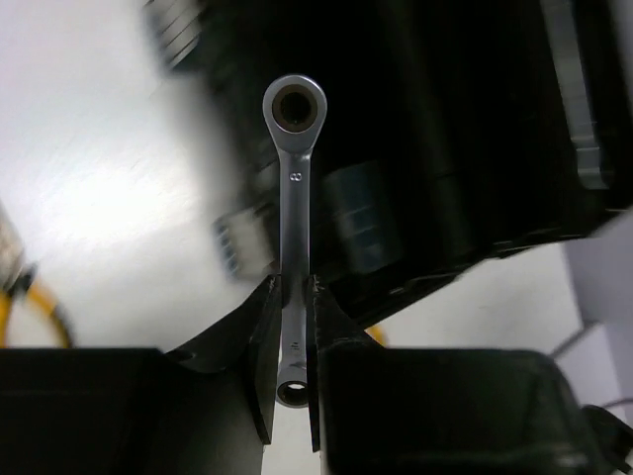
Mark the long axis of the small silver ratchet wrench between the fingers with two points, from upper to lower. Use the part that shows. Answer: <295, 75> and <293, 407>
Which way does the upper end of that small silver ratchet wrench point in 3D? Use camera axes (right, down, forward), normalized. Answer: (0.03, -0.89, -0.45)
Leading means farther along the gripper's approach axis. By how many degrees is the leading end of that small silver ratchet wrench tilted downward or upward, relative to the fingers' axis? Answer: Upward by 67°.
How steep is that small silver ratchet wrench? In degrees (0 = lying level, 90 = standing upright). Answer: 27°.
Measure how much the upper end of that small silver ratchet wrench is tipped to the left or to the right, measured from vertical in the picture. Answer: 0°.
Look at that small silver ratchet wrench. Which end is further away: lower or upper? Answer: The lower end.
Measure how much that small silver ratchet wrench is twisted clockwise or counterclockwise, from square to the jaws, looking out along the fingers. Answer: Clockwise by 2°.
